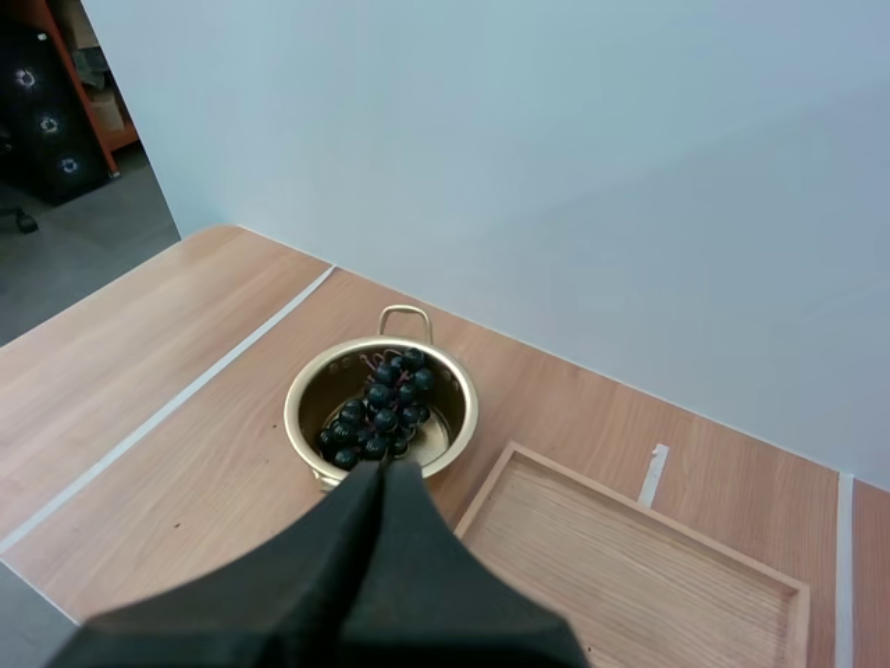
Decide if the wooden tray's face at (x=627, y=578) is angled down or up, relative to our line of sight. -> up
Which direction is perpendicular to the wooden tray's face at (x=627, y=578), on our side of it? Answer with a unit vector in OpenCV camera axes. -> x=0.04, y=-0.72, z=-0.69
